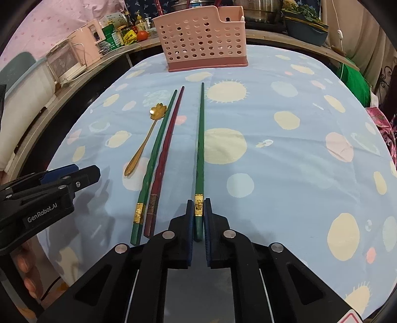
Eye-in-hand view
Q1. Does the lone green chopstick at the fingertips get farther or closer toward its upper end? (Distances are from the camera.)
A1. Farther.

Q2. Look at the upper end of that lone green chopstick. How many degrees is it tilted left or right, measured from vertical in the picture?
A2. Right by 2°.

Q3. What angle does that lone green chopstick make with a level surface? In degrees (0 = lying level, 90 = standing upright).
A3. 2°.

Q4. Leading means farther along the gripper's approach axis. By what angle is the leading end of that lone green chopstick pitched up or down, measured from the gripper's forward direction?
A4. Up by 40°.

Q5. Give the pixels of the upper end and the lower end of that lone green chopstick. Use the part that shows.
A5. (203, 82) and (197, 241)

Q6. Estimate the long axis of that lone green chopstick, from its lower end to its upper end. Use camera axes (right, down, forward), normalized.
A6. [0.03, -0.80, 0.60]

